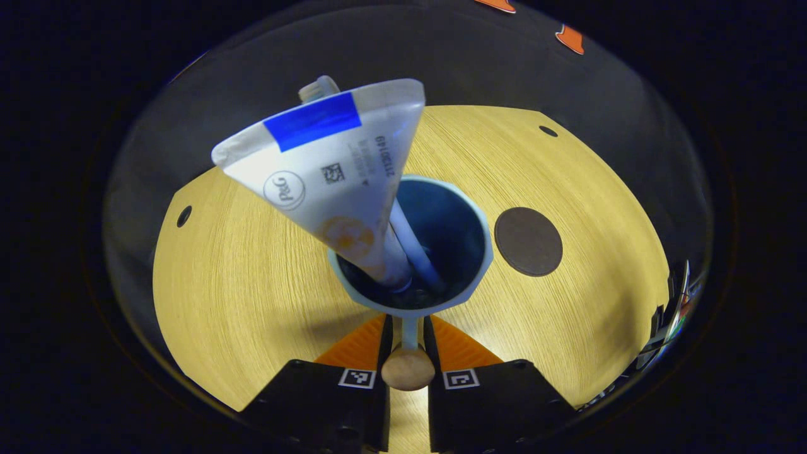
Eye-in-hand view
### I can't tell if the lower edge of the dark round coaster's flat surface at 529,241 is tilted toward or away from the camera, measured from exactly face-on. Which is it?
Toward

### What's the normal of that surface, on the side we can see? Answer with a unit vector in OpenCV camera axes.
(0.00, -0.49, -0.87)

